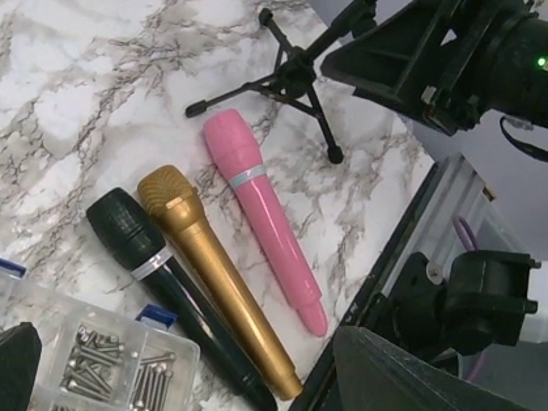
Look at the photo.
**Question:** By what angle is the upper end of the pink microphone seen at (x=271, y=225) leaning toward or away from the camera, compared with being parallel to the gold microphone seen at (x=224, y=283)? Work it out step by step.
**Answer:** Ends: upper (x=219, y=113); lower (x=321, y=336)
Axis, lower to upper (right, down, forward): (-0.42, -0.91, 0.01)
Other ends: upper (x=150, y=173); lower (x=298, y=395)
Other axis, lower to upper: (-0.53, -0.84, -0.12)
Result: 7 degrees away

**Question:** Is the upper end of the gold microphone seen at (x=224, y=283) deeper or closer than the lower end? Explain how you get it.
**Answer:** Ends: upper (x=150, y=173); lower (x=298, y=395)
Axis, lower to upper (right, down, forward): (-0.53, -0.84, -0.12)
Result: Closer

